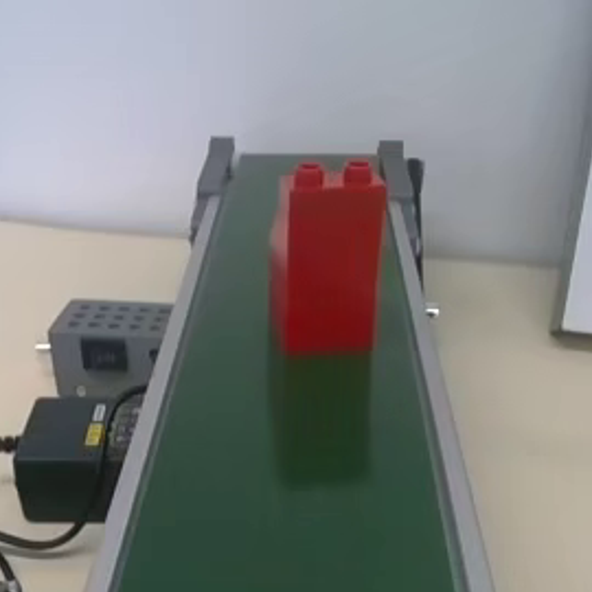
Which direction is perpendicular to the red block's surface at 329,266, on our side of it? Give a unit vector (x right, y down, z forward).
[0.12, 0.39, -0.91]

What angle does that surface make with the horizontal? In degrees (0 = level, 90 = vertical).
90°

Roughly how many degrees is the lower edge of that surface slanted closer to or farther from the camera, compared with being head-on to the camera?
21° farther

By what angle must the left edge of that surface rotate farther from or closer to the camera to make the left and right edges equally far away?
Turn it 9° farther from the camera

